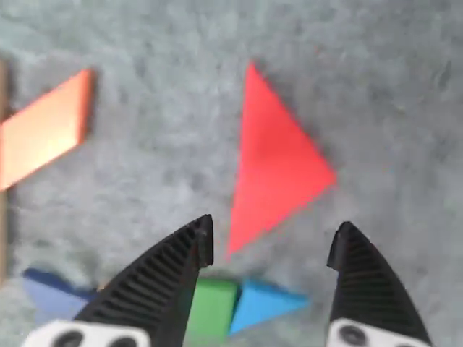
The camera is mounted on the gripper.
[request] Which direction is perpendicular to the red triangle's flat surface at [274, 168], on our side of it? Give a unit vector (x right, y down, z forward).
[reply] [-0.08, 0.34, -0.94]
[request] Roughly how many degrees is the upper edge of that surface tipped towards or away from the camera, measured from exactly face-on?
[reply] Towards by 19°
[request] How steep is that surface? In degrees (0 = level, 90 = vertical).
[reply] 3°
